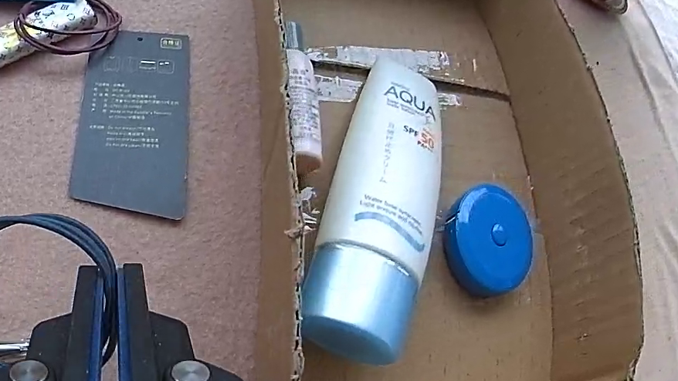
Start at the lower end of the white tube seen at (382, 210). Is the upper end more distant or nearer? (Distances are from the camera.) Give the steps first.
Ends: upper (402, 60); lower (343, 356)
Axis, lower to upper (right, down, forward): [0.21, -0.77, 0.60]
Result: more distant
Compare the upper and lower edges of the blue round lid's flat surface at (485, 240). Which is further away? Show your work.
Normal (right, down, forward): [0.31, -0.39, -0.87]
Result: the upper edge
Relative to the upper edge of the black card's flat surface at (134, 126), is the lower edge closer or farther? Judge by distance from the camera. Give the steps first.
Normal (right, down, forward): [0.33, -0.38, -0.86]
Result: closer
